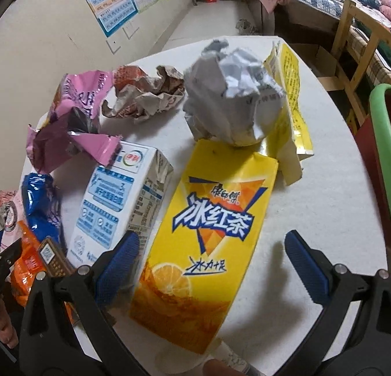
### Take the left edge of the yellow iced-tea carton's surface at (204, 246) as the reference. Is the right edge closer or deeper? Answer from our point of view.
closer

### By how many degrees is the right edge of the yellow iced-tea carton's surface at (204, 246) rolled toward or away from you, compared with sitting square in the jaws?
8° toward

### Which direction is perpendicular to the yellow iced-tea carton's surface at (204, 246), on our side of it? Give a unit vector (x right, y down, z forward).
(-0.22, -0.31, -0.93)

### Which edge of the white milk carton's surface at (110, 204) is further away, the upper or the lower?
upper

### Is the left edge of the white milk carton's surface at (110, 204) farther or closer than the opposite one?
farther

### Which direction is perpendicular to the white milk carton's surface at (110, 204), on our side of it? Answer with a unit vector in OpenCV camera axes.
(-0.22, -0.29, -0.93)

